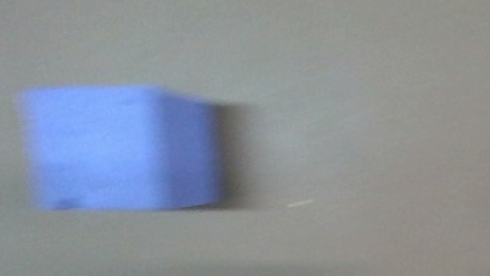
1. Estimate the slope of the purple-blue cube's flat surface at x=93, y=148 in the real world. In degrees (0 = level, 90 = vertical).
0 deg.
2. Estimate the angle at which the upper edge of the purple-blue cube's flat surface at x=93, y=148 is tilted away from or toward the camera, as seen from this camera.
1 deg away.
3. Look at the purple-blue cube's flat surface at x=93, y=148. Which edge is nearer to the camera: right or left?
Right.
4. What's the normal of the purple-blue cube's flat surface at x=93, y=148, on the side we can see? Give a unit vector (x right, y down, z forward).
[-0.36, -0.04, -0.93]
